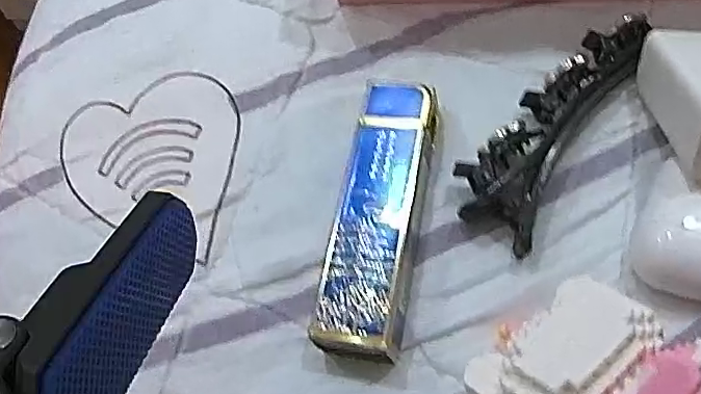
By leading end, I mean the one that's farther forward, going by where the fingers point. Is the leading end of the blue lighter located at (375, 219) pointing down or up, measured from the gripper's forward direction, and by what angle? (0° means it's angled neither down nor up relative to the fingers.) 33° up
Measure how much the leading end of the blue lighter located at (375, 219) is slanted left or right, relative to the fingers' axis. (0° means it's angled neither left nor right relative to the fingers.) 9° right
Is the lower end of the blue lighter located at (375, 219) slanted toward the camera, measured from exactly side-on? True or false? True
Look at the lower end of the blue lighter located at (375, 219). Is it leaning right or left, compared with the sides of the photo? Left
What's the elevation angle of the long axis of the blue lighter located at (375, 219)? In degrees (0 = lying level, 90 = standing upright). 1°
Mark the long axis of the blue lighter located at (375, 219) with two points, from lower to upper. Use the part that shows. (347, 356) and (405, 81)
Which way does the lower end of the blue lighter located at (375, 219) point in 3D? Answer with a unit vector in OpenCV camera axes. (-0.22, 0.89, -0.40)
